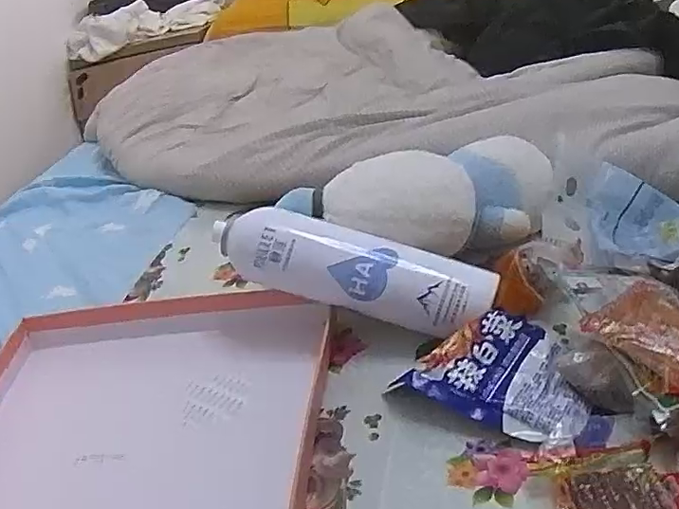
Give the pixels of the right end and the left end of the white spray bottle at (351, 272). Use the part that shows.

(490, 314) and (212, 232)

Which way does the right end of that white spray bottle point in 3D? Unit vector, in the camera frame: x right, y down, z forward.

[0.94, 0.29, -0.19]

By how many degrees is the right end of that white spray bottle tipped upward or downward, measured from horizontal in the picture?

16° down

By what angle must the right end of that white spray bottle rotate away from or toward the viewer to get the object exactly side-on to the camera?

turn it 10° away from the viewer

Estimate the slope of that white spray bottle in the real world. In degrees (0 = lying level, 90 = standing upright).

16°

